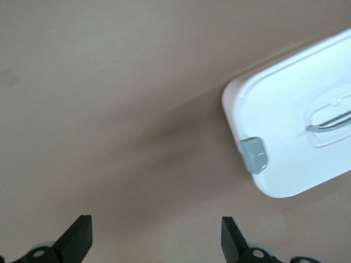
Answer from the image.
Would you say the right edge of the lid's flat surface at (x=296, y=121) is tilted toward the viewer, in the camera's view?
No.
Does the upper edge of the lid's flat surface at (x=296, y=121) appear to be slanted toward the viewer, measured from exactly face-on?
Yes.
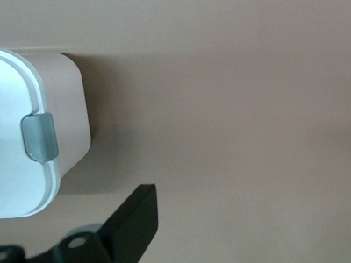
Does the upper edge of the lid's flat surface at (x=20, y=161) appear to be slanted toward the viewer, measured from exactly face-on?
Yes.
